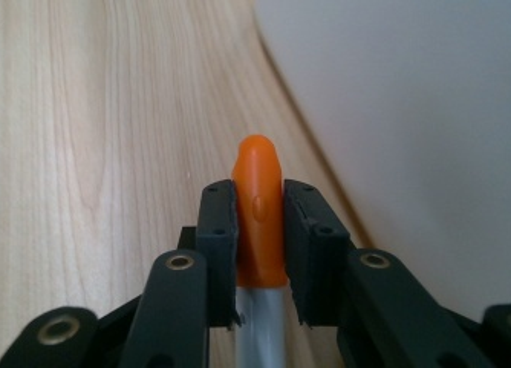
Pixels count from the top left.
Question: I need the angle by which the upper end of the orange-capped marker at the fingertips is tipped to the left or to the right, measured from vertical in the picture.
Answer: Left by 3°.

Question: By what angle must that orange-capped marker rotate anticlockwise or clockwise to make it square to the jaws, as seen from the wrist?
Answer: Turn it clockwise by 2°.

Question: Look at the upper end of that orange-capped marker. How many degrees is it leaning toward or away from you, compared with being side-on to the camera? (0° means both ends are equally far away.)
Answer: Away by 10°.

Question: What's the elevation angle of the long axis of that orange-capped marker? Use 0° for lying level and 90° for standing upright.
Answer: 6°.

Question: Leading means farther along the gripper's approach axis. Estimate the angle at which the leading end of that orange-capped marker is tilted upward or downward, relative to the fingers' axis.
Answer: Up by 58°.

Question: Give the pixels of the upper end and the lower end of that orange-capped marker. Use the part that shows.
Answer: (257,135) and (264,287)

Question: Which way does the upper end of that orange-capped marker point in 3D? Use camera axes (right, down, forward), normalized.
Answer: (-0.04, -0.97, 0.25)

